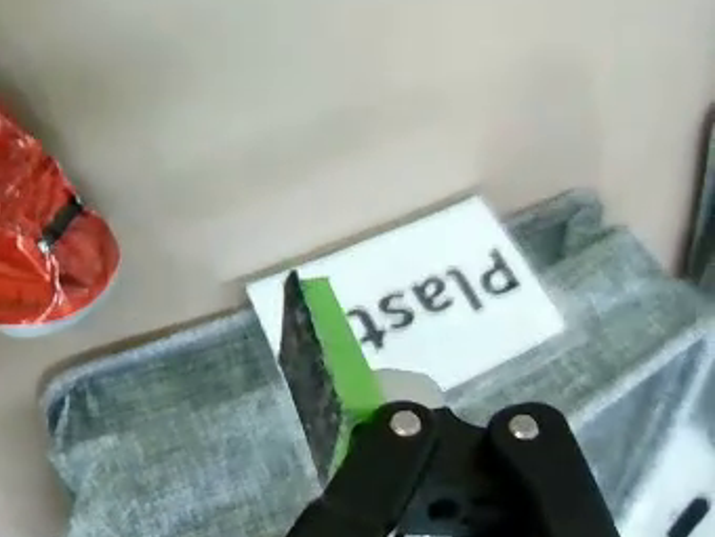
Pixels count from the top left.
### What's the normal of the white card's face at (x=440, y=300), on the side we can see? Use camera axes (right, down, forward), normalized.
[0.07, -0.59, -0.80]

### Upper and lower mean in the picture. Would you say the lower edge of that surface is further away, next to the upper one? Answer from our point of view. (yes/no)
No

